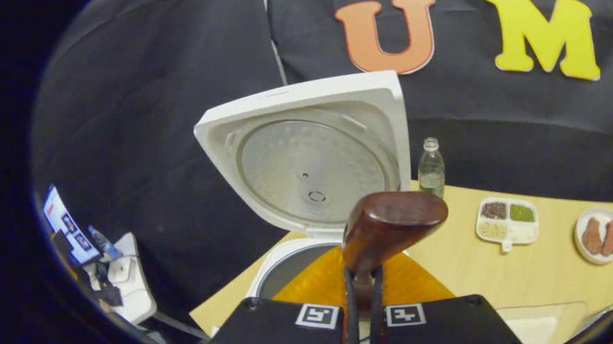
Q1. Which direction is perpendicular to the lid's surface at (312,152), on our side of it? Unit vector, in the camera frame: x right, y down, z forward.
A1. (-0.22, 0.70, -0.68)

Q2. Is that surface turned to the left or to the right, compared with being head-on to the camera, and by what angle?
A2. Left by 16°.

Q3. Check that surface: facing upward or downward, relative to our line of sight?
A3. Down.

